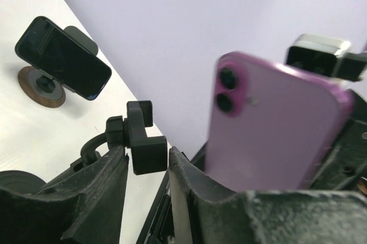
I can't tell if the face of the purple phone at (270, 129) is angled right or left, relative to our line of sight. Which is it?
left
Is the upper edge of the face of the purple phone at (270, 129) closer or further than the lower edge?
closer
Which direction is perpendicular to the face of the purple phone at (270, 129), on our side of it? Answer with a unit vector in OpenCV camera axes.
x=-0.74, y=0.38, z=-0.55
